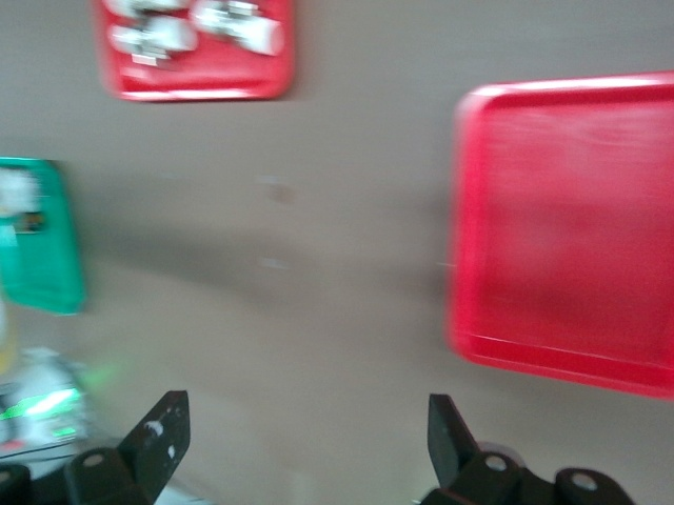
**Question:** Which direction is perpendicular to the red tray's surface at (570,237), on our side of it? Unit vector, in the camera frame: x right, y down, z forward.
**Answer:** [-0.42, 0.27, -0.87]

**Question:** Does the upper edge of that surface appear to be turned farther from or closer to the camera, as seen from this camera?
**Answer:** Closer to the camera.

